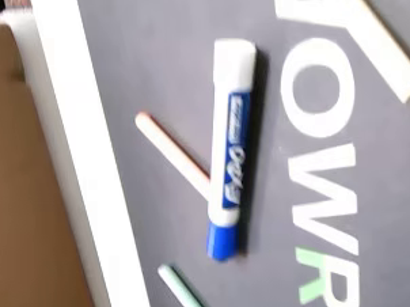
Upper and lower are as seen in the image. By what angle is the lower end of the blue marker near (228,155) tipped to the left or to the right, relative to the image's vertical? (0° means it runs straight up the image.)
Left by 4 degrees.

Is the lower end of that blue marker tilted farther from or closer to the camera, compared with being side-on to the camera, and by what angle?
Farther by 26 degrees.

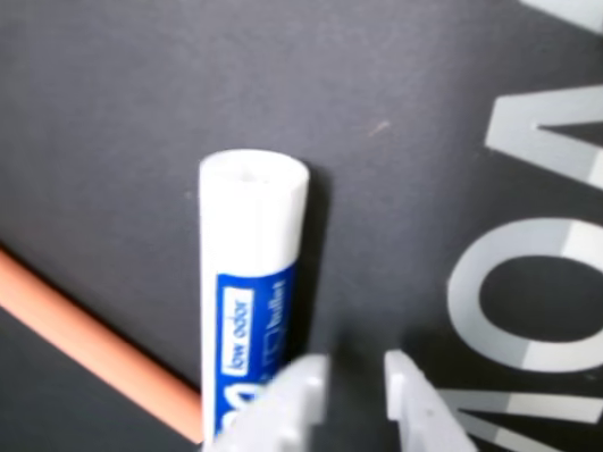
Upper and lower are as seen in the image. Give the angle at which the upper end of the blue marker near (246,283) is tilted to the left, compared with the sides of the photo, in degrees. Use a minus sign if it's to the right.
-4

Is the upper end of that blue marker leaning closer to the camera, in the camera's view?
Yes.

